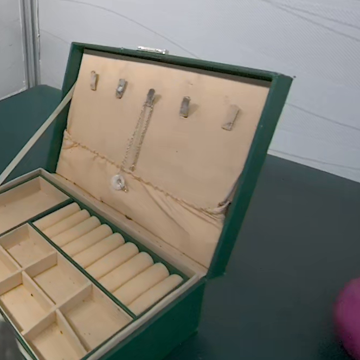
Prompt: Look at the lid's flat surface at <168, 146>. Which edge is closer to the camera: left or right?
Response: right

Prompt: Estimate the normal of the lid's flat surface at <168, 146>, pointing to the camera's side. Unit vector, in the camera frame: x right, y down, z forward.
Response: x=-0.46, y=0.05, z=-0.89

